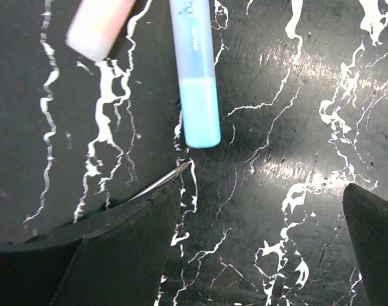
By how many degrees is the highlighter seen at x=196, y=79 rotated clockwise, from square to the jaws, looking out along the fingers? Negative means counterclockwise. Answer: -4
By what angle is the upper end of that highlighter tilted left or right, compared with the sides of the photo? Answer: 6 deg left
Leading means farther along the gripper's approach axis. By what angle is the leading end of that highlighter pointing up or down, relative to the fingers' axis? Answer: 54 deg up
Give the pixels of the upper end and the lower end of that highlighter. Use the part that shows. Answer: x=187, y=0 and x=204, y=148
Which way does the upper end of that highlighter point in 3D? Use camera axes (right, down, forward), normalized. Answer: x=-0.11, y=-0.97, z=-0.22
